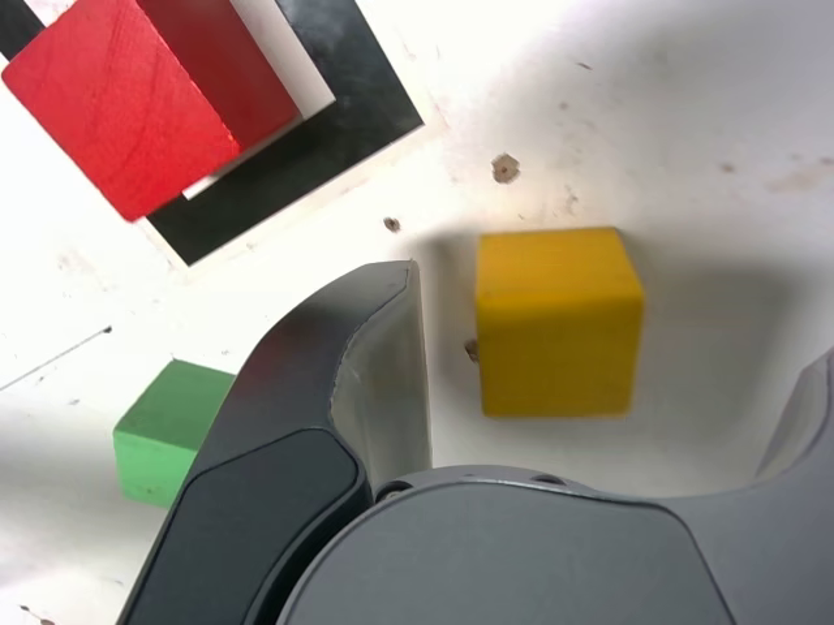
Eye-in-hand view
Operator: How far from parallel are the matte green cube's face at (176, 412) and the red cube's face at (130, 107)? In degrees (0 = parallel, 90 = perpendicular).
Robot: 90°
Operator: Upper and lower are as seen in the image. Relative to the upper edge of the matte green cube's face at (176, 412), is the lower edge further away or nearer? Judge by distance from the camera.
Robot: Nearer
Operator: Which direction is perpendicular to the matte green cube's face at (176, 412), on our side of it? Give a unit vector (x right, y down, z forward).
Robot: (0.26, -0.79, -0.55)
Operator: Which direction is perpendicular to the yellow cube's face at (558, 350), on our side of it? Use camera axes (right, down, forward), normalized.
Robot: (-0.13, 0.51, -0.85)
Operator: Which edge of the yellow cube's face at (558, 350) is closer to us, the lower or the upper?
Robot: Upper
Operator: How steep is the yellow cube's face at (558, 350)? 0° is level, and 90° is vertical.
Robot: 2°
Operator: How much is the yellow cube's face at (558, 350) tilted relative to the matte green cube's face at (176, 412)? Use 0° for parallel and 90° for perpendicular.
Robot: 88°
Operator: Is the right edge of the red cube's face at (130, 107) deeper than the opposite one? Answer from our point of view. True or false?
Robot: False
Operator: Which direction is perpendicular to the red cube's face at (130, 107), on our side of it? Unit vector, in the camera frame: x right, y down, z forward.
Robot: (-0.11, 0.54, -0.84)
